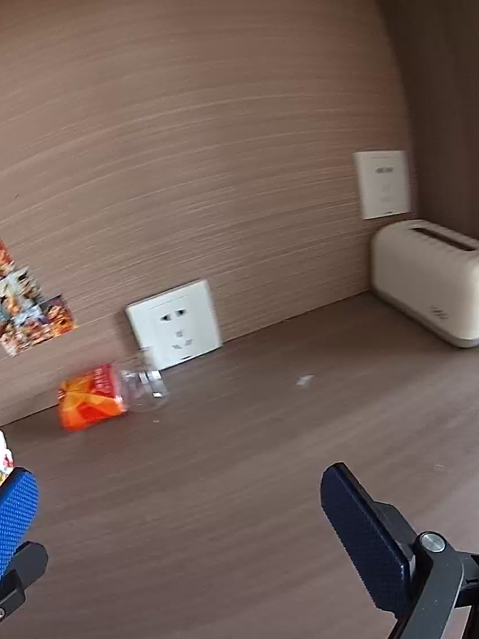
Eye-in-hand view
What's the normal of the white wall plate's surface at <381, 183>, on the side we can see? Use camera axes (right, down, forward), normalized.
(0.35, 0.40, -0.85)
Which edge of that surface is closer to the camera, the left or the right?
Left.
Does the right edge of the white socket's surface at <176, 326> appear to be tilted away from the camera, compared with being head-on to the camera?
Yes.
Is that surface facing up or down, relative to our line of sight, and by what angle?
Down by 23°.
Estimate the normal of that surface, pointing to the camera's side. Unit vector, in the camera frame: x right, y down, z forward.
(0.39, 0.37, -0.84)
